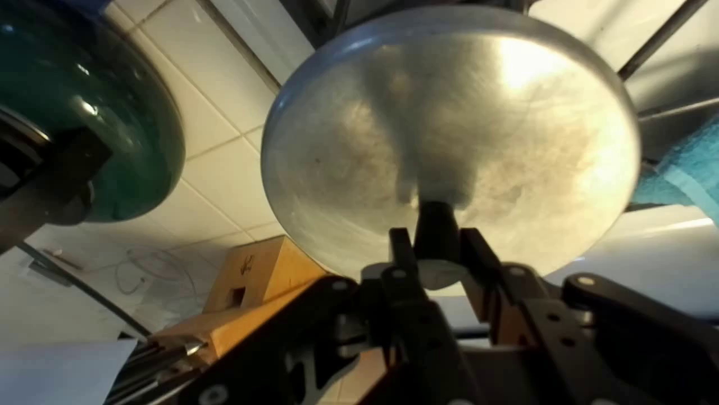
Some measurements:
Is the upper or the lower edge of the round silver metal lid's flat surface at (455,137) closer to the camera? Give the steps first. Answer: Normal (right, down, forward): x=-0.11, y=0.70, z=-0.70
Result: Upper
